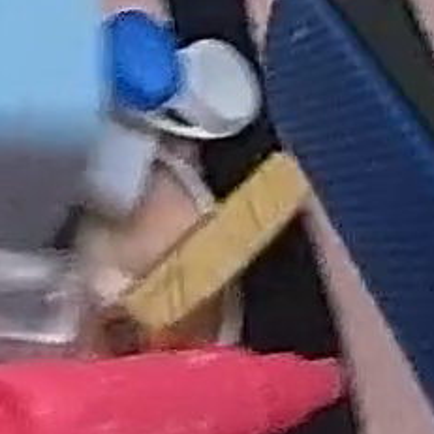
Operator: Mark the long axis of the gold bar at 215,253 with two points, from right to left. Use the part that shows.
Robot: 298,168 and 128,335
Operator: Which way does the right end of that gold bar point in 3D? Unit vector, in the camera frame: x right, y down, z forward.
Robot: x=0.48, y=-0.47, z=0.74
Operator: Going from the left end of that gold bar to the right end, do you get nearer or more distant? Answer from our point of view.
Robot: more distant
